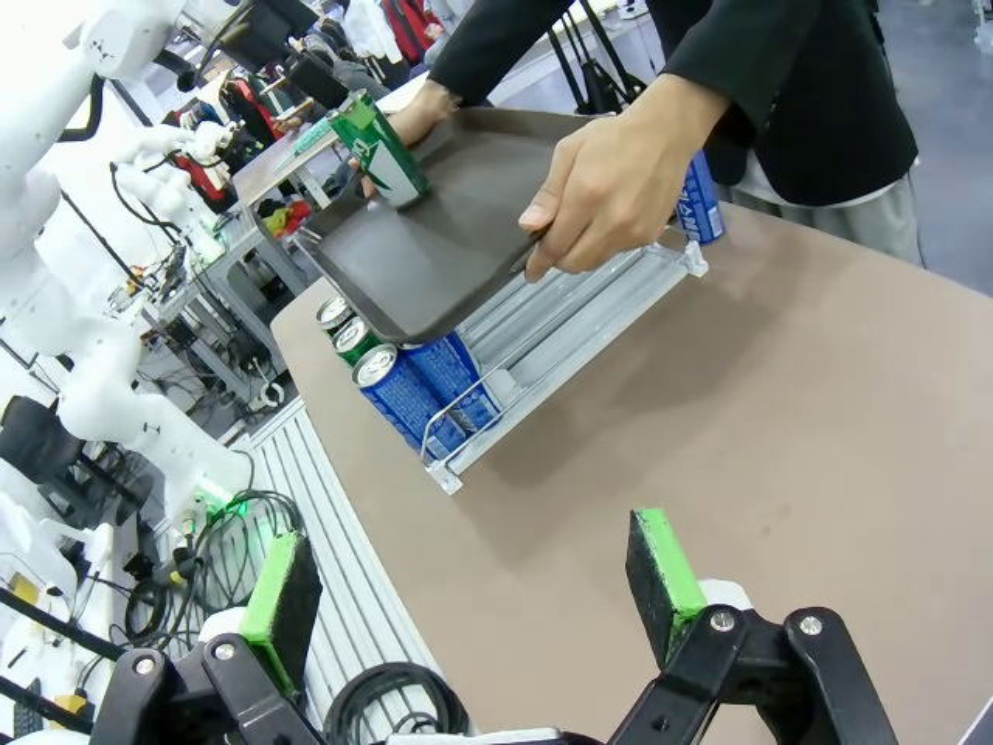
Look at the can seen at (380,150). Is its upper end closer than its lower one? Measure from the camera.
yes

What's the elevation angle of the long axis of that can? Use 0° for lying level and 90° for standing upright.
75°

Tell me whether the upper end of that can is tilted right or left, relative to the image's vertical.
left

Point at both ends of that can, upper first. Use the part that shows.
(343,100) and (416,201)

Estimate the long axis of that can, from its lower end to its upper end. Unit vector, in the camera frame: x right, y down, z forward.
x=-0.38, y=-0.47, z=-0.79

